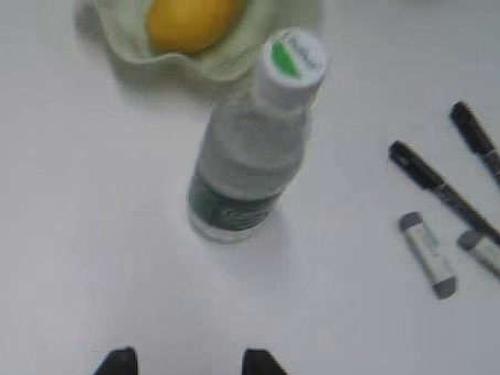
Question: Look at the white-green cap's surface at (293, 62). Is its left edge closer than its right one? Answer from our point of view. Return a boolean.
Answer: True

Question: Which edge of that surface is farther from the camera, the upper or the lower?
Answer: Upper.

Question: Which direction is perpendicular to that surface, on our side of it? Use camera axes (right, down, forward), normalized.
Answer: x=0.22, y=-0.43, z=-0.88

